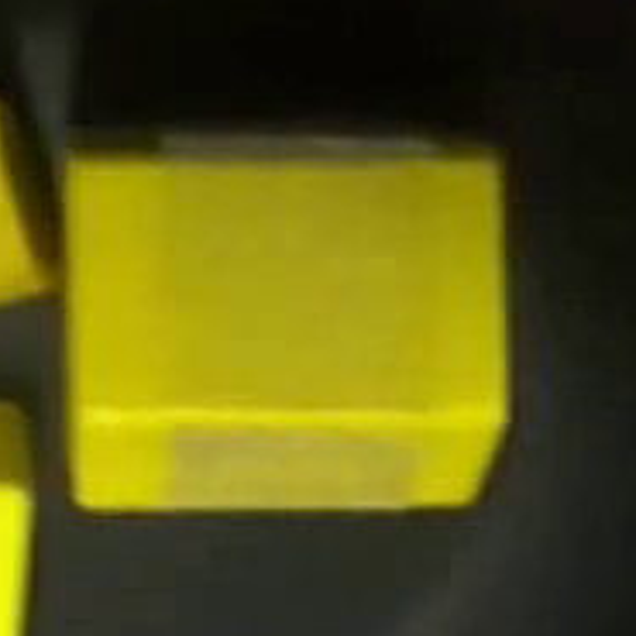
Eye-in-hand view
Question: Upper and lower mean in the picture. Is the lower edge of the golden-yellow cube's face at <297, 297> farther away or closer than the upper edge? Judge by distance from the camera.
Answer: Closer

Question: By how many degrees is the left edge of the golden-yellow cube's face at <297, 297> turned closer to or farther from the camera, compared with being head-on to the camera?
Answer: 5 degrees closer

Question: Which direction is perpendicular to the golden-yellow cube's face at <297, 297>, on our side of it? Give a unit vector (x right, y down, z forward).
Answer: (0.09, -0.15, -0.98)

